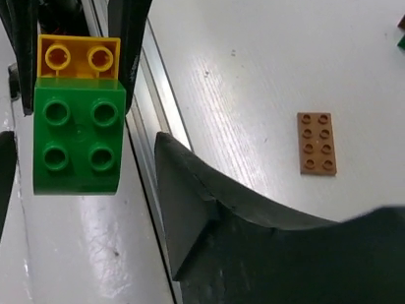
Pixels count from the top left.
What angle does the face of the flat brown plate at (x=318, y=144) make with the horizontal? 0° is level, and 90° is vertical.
1 degree

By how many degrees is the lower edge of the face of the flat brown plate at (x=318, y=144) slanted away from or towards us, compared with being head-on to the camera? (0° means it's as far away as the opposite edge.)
18 degrees towards us

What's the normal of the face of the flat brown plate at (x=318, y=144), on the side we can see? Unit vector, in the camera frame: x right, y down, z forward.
x=-0.08, y=-0.28, z=-0.96

